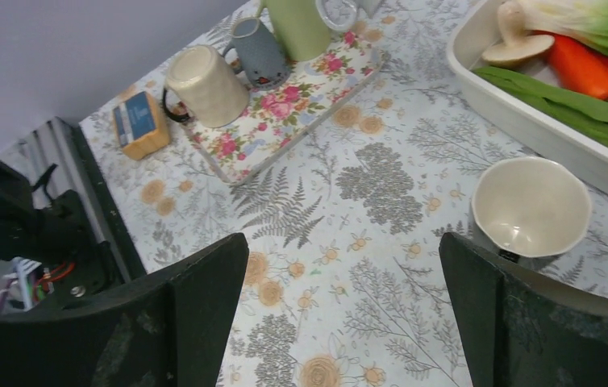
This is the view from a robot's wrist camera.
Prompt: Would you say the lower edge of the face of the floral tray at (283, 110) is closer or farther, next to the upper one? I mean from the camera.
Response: Closer

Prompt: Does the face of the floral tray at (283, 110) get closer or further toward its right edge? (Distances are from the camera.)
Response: Closer

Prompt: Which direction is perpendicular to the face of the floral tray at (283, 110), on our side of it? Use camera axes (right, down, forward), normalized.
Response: [-0.33, -0.45, -0.83]

